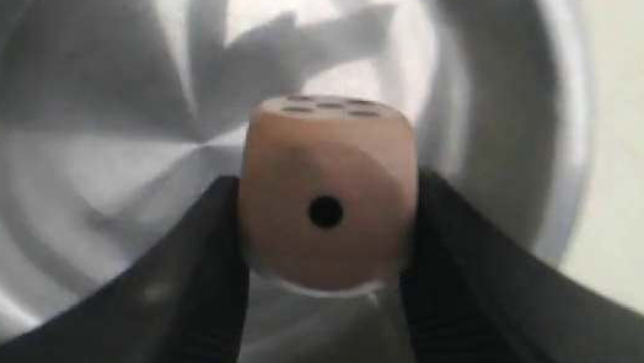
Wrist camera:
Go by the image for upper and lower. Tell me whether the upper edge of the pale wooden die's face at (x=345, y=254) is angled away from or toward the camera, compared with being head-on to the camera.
Toward the camera.

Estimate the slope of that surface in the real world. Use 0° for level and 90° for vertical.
17 deg.

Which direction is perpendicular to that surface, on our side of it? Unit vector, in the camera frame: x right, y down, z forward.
(-0.03, 0.27, -0.96)

